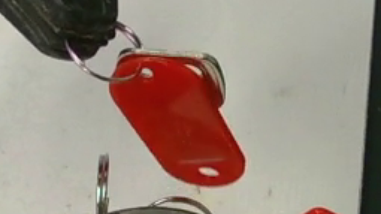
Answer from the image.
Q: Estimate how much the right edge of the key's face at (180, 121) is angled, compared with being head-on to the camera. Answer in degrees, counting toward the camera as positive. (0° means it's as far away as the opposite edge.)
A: 11
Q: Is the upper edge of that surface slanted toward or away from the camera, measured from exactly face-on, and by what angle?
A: 44° toward.
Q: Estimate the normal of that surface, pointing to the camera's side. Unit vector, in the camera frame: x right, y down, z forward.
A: [-0.13, 0.67, -0.73]
